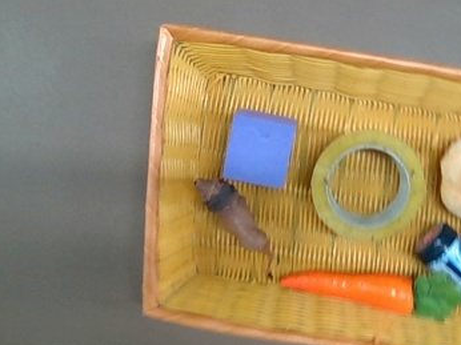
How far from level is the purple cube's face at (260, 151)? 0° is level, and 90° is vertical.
9°.

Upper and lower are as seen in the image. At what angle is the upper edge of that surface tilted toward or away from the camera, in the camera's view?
7° toward.

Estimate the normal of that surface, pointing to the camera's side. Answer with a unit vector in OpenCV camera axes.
(-0.07, 0.17, -0.98)

